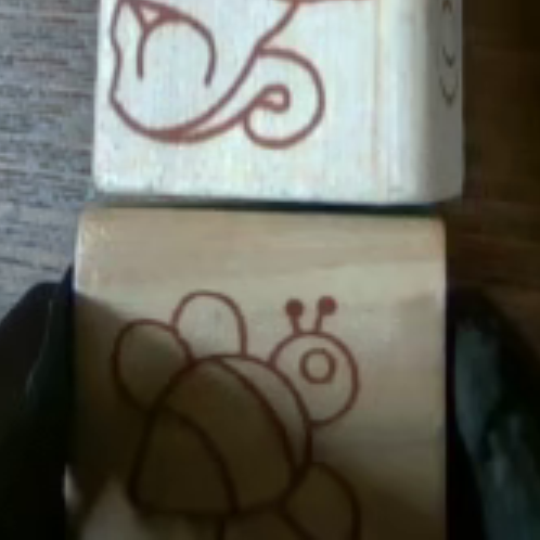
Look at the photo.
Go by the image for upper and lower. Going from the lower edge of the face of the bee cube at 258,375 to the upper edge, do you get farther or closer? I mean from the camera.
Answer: closer
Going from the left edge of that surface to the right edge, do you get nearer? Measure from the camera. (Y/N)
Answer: Y
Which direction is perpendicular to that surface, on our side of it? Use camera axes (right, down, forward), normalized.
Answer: x=-0.22, y=0.12, z=-0.97
